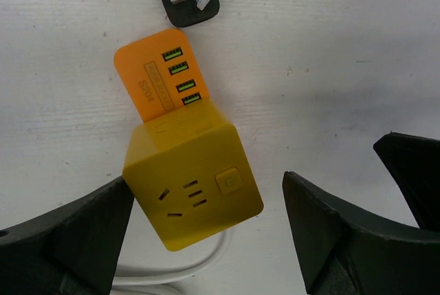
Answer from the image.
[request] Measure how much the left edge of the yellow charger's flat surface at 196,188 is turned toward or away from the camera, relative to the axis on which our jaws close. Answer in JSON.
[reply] {"direction": "toward", "degrees": 9}
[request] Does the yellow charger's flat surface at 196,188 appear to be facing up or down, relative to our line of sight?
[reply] down
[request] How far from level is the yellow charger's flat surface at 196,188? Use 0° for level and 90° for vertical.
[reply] 2 degrees
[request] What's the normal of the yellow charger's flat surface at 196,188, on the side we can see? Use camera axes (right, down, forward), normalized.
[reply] (0.15, 0.38, -0.91)
